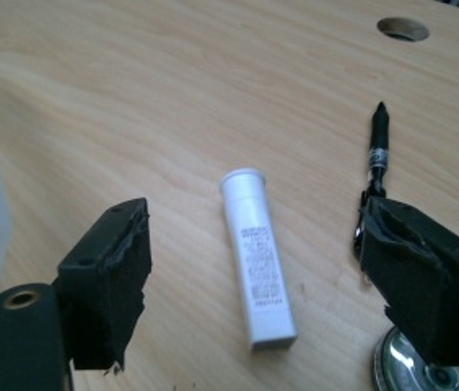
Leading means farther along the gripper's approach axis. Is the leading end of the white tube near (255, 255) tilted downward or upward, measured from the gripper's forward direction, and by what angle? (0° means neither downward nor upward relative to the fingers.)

Up by 35 degrees

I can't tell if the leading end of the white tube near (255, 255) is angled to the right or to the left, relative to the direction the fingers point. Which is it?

Left

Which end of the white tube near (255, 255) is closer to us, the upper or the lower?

Lower

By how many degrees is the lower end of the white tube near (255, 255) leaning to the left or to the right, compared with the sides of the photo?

Right by 12 degrees

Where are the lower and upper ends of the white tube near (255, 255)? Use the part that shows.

(275, 348) and (238, 169)

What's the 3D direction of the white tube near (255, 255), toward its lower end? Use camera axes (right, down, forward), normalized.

[0.14, 0.80, -0.59]

